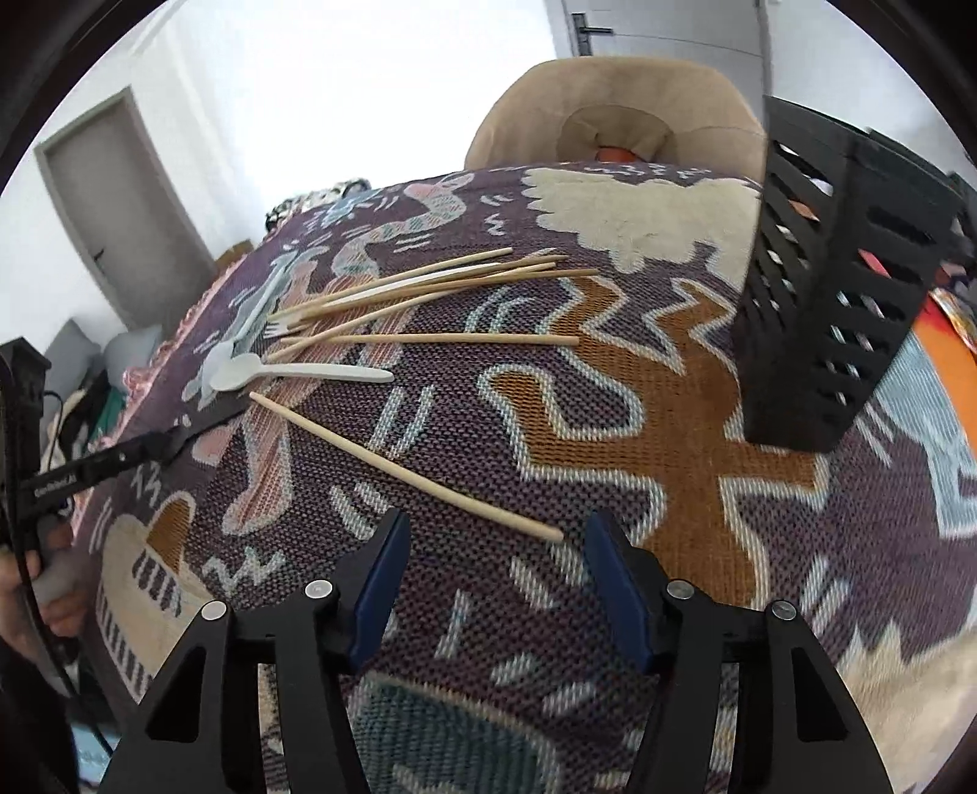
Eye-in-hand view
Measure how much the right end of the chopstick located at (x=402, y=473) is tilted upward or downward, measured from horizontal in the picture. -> 25 degrees down
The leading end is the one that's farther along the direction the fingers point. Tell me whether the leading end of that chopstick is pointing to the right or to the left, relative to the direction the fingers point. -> Left
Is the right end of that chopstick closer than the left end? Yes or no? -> Yes
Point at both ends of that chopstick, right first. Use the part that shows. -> (x=562, y=542) and (x=249, y=393)
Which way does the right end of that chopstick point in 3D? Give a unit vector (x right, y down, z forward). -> (0.86, 0.25, -0.44)
